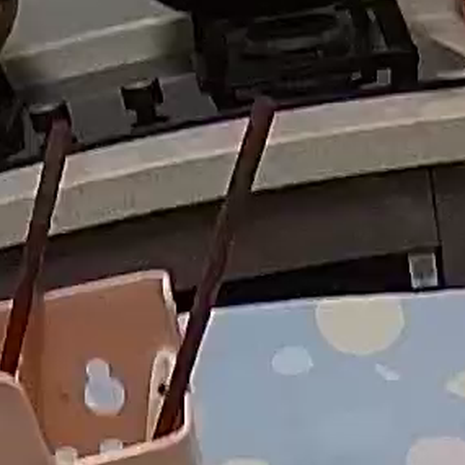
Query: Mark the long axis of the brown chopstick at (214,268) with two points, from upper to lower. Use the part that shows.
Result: (266,96) and (161,441)
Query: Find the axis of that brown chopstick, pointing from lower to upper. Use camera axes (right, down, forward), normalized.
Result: x=0.30, y=-0.96, z=0.00
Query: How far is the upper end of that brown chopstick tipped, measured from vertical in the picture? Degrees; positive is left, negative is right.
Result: -17
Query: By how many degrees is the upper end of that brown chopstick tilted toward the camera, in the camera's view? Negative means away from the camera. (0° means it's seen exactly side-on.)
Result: 2
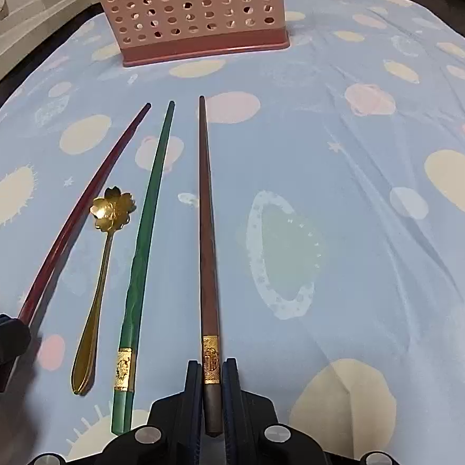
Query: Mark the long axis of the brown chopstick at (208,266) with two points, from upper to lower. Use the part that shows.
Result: (202,96) and (214,437)
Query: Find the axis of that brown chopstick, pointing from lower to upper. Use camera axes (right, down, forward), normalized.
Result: x=-0.07, y=-0.76, z=0.64
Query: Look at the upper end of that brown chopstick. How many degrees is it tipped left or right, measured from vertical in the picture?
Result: 2 deg left
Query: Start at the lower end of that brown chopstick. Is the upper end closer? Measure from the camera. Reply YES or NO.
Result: NO
